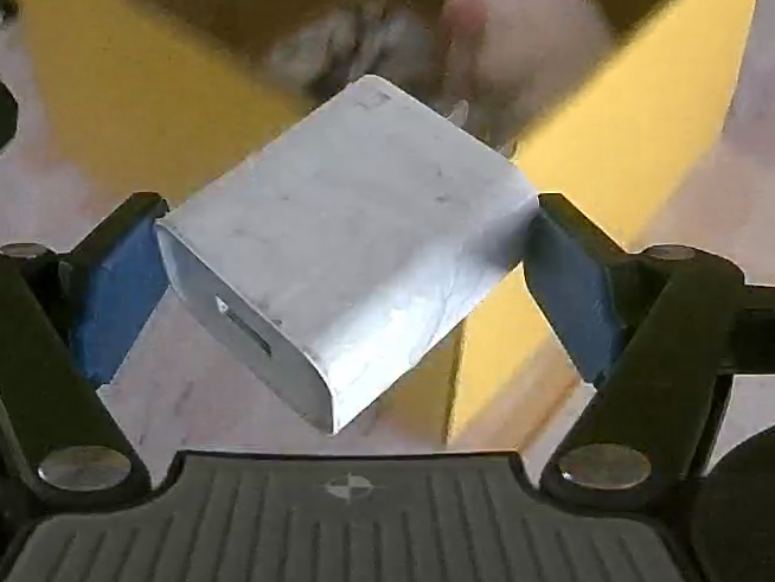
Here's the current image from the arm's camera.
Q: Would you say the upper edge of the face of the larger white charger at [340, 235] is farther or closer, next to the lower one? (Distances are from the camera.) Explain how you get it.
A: Normal (right, down, forward): [0.03, -0.53, -0.84]
Result: Farther.
